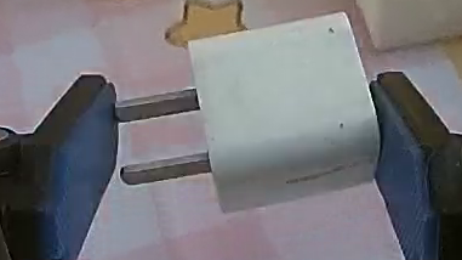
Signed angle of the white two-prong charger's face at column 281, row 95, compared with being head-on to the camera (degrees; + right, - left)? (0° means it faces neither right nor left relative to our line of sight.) -3
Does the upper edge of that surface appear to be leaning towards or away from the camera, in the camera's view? away
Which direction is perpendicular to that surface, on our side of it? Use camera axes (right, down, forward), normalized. (-0.10, -0.44, -0.89)
